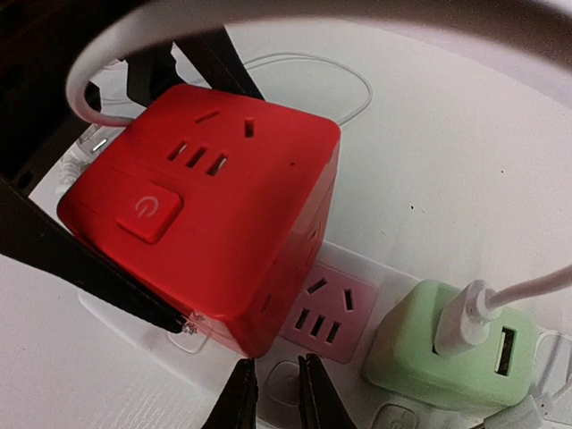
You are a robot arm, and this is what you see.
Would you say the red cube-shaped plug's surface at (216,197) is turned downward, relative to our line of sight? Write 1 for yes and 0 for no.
0

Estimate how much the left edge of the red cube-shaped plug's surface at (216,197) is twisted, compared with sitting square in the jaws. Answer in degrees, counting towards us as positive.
-1

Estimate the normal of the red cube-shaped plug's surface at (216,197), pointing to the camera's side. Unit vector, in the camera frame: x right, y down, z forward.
[-0.01, -0.54, -0.84]

